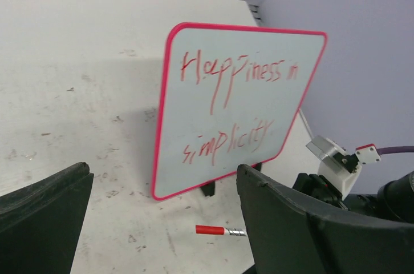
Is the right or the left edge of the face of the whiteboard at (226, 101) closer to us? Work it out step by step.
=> Normal (right, down, forward): [0.62, 0.48, -0.61]
Result: Left
